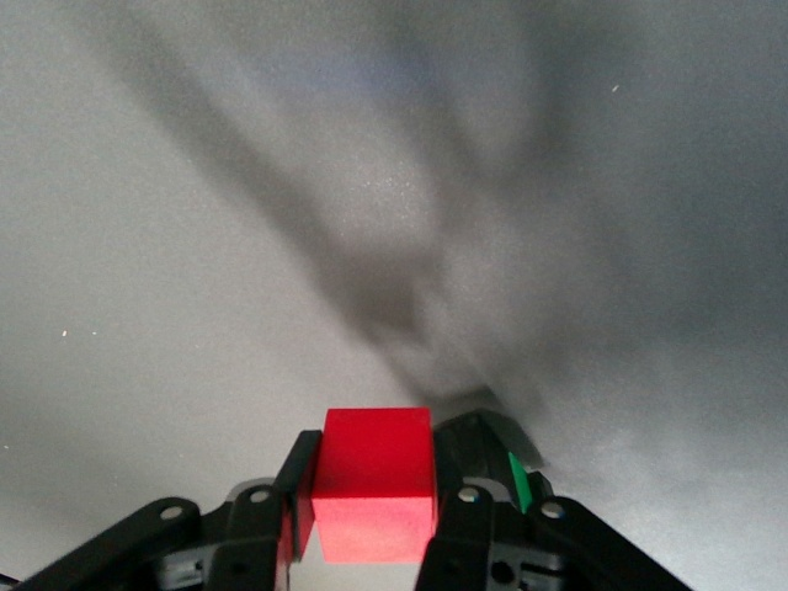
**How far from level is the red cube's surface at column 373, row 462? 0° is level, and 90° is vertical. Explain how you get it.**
Normal (right, down, forward): (-0.03, -0.85, -0.53)
Up: (-0.03, 0.59, -0.80)
Result: 86°.

